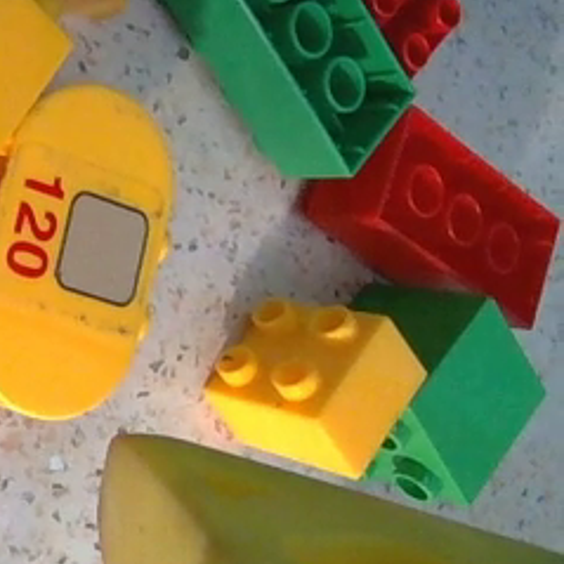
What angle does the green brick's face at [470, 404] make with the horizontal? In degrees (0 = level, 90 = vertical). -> 1°.
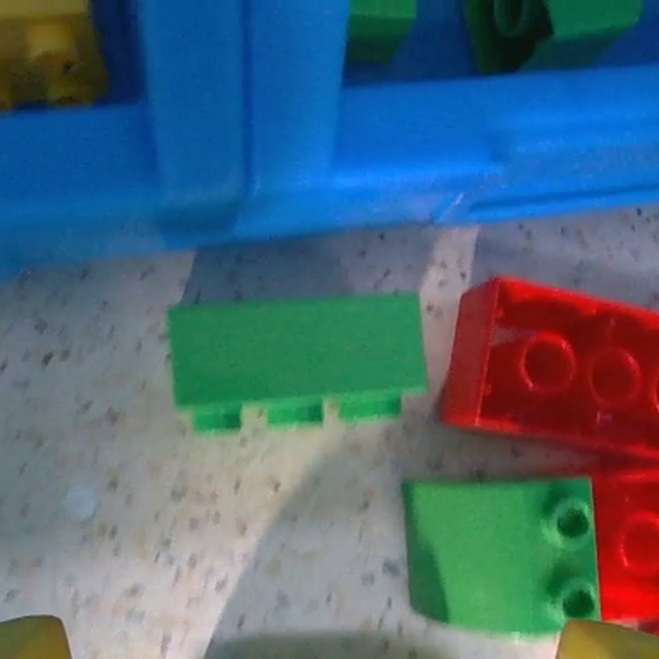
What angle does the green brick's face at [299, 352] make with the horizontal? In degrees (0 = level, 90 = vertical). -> 1°.
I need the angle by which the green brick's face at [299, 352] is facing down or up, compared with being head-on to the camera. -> Up by 7°.
